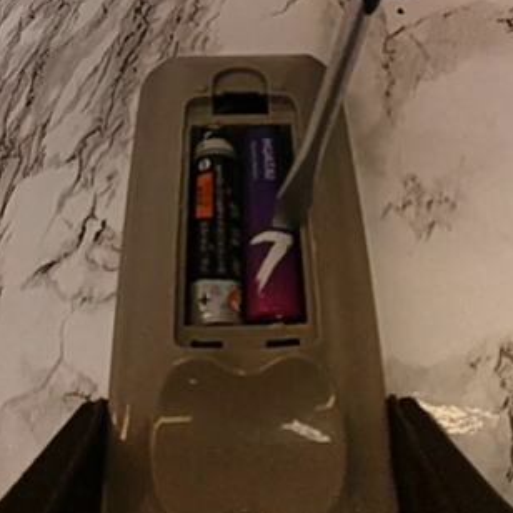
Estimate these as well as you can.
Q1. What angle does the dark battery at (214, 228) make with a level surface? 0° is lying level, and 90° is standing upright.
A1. 3 degrees

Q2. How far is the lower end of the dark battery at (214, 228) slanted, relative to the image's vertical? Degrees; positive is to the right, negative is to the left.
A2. 0

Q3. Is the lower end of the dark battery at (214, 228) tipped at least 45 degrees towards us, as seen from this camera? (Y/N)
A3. N

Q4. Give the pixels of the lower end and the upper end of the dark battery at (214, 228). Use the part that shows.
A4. (215, 324) and (215, 132)

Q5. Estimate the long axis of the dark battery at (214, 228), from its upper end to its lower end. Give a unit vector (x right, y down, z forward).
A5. x=0.04, y=0.89, z=-0.45

